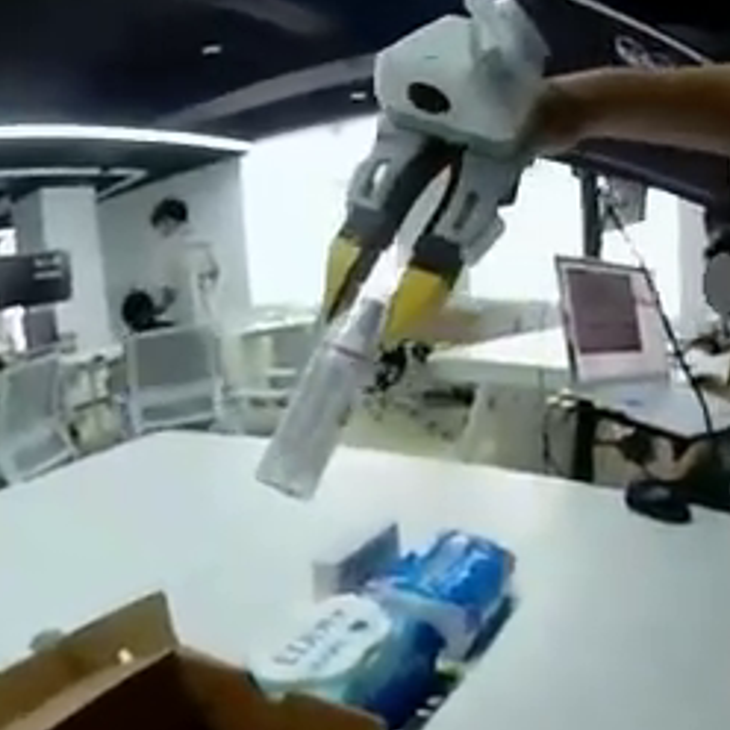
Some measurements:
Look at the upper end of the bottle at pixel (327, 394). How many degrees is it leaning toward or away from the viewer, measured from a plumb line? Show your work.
Ends: upper (375, 300); lower (279, 490)
Axis, lower to upper (right, down, forward): (0.44, -0.88, 0.16)
Up: (-0.04, -0.99, -0.13)
Result: away by 16°
